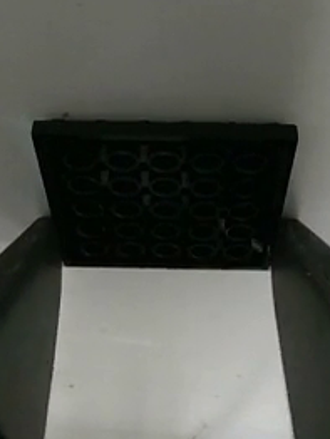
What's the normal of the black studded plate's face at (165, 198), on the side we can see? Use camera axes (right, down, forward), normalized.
[-0.04, 0.82, -0.57]
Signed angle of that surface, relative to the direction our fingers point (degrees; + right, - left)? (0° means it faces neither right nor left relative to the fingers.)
-2
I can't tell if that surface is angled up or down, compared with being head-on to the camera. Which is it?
down
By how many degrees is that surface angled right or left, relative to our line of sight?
left by 3°
